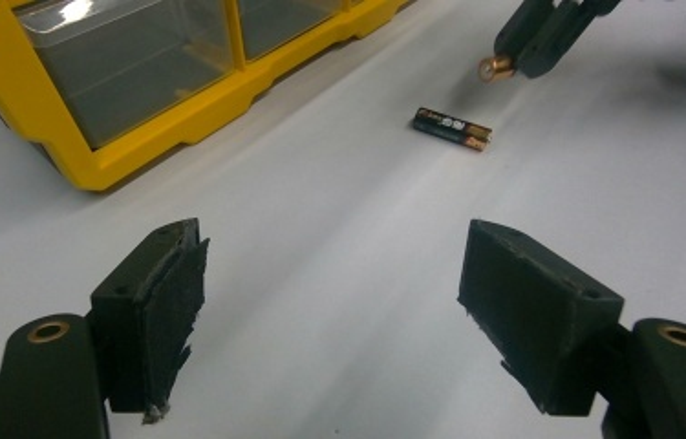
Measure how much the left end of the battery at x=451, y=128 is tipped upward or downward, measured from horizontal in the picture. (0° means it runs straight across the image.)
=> 18° up
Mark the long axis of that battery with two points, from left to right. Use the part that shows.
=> x=414, y=116 and x=489, y=141
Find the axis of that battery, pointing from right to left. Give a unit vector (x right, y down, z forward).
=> x=-0.87, y=-0.41, z=0.28
